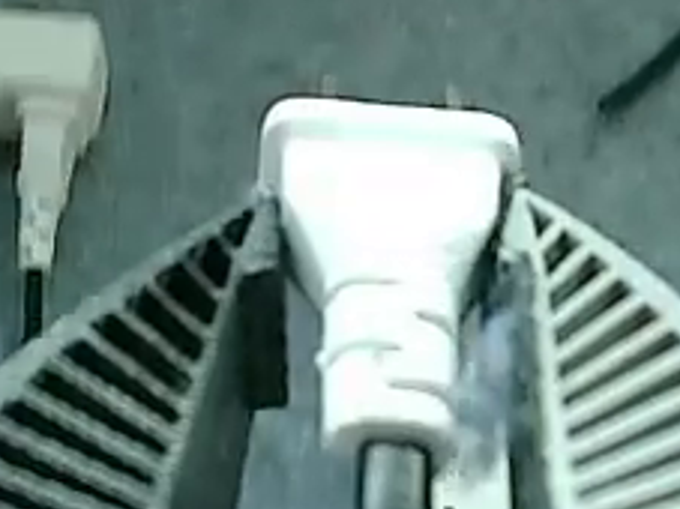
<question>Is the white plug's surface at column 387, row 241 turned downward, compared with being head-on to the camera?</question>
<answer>No</answer>
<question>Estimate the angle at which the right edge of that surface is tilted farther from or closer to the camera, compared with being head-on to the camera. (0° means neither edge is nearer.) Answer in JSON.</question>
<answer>{"direction": "closer", "degrees": 2}</answer>
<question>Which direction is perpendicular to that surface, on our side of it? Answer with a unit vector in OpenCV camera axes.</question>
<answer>[-0.05, -0.56, -0.83]</answer>
